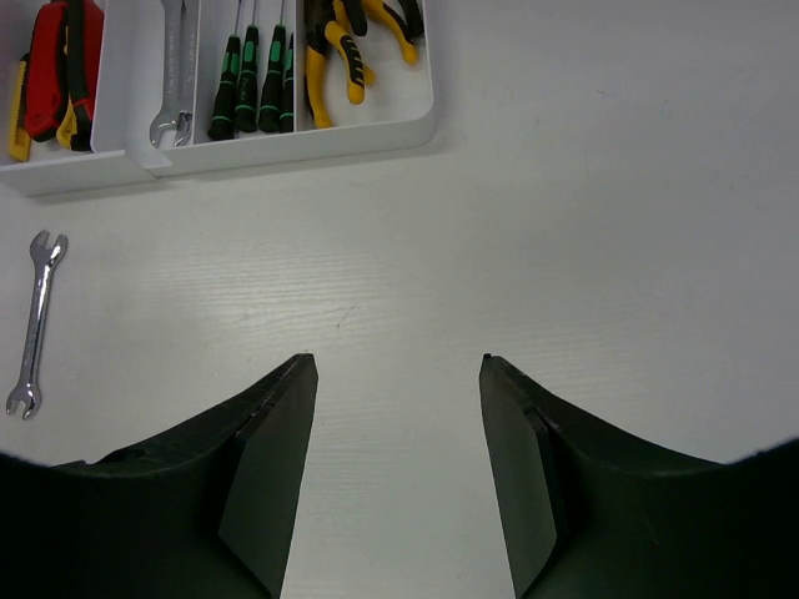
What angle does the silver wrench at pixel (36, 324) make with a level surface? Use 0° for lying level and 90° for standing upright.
0 degrees
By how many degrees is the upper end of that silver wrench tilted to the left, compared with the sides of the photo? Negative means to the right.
-9
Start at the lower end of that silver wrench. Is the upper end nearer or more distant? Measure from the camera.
more distant
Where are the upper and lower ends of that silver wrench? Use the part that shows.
(50, 232) and (22, 420)
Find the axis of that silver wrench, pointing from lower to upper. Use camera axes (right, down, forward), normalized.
(-0.02, -0.97, 0.22)
